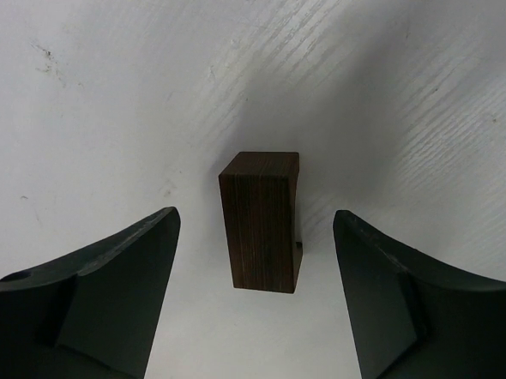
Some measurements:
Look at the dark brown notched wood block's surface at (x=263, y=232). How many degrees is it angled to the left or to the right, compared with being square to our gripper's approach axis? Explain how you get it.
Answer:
Normal (right, down, forward): [-0.25, 0.41, -0.87]
Fingers: [0.03, -0.79, 0.61]
Result: To the left by 13°.
